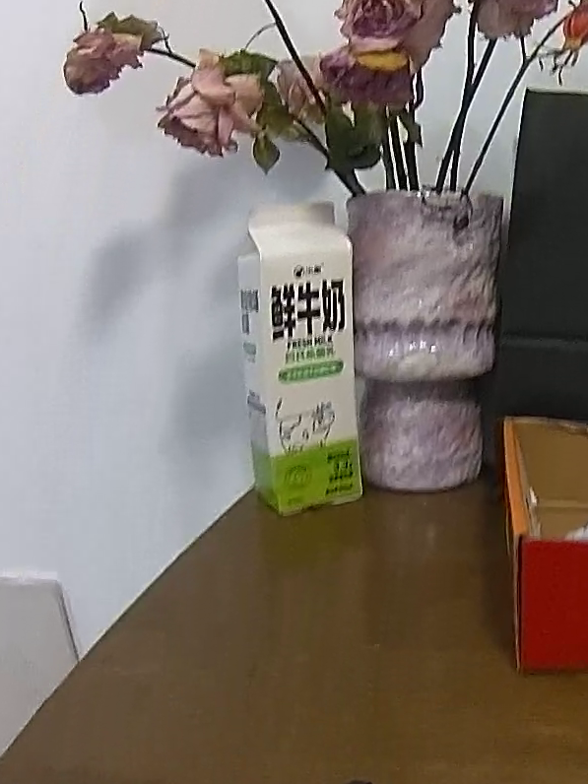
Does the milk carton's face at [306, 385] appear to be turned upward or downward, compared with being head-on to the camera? Down
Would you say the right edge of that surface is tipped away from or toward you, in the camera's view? Away
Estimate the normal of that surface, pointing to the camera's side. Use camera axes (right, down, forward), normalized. (0.29, 0.14, -0.94)
